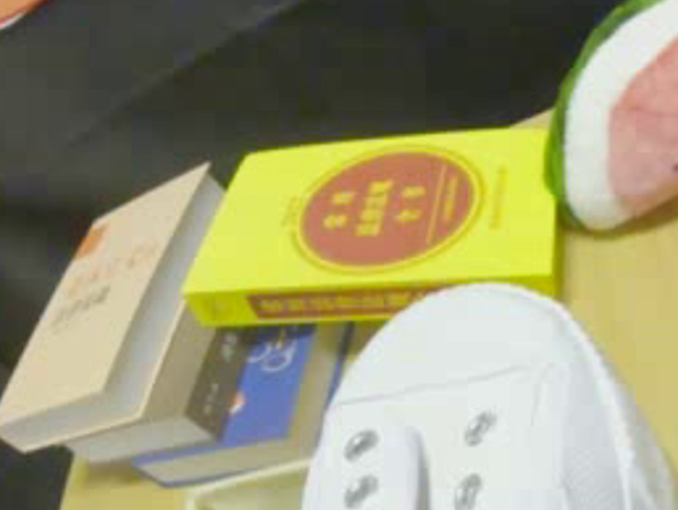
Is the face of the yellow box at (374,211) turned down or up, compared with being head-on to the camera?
up
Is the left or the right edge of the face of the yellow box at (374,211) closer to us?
right
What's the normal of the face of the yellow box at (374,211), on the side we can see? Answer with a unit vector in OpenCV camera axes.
(-0.26, -0.68, -0.69)
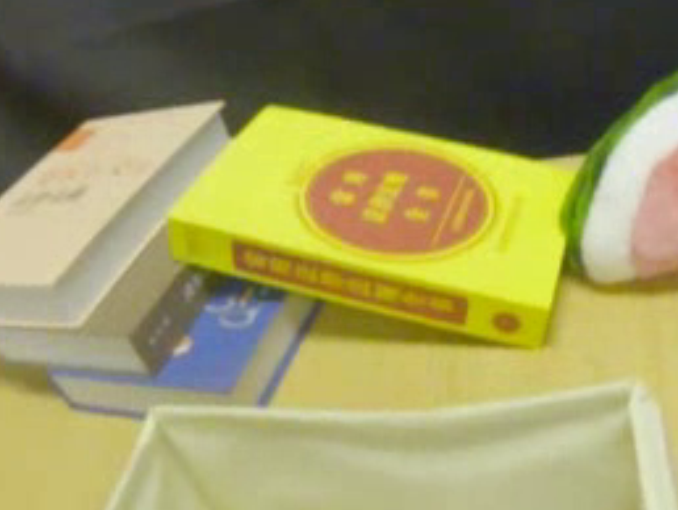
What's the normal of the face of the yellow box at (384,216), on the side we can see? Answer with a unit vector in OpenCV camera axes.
(0.02, -0.72, -0.69)
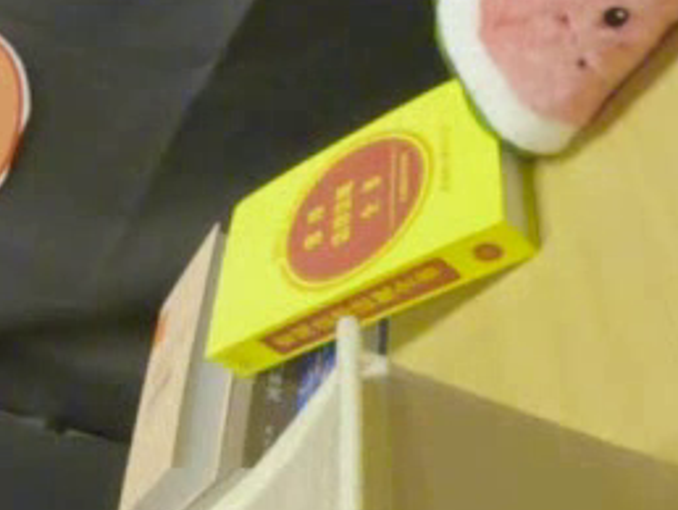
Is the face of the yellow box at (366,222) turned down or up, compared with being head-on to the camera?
up
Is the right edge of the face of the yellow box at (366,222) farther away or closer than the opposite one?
closer
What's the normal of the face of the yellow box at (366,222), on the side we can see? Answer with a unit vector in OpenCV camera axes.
(-0.66, -0.49, -0.57)
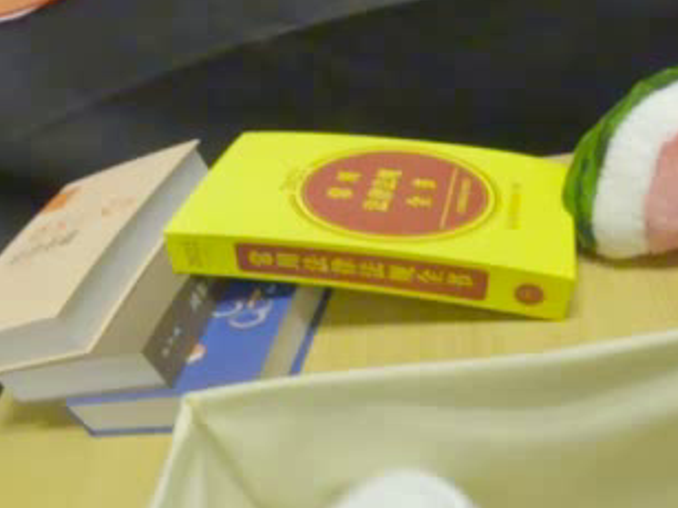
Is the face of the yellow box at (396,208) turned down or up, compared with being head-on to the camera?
up
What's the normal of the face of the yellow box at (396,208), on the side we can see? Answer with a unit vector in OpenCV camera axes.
(-0.02, -0.78, -0.63)
